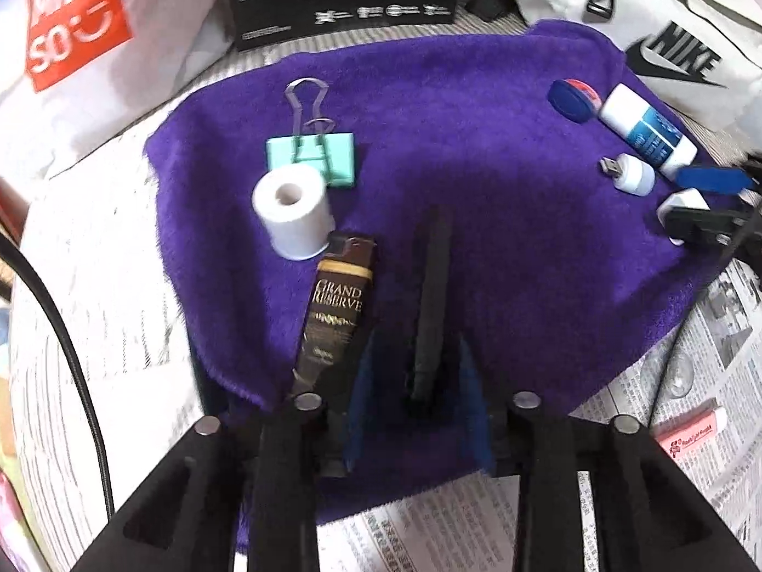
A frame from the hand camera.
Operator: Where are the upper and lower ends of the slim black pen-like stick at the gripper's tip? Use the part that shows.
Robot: (442, 211) and (421, 403)
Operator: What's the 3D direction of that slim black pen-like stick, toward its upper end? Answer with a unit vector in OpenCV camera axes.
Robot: x=0.16, y=-0.92, z=0.37
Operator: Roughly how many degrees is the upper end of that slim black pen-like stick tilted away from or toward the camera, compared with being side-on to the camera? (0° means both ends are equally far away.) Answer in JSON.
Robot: {"direction": "away", "degrees": 21}
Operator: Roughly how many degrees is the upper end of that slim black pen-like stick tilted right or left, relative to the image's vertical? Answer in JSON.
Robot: {"direction": "right", "degrees": 6}
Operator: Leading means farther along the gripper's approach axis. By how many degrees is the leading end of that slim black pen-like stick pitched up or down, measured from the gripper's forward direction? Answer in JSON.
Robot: {"direction": "up", "degrees": 46}
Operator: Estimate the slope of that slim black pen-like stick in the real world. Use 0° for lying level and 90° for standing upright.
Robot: 1 degree
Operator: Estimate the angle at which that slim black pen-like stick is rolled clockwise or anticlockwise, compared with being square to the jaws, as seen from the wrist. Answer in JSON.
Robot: {"direction": "clockwise", "degrees": 9}
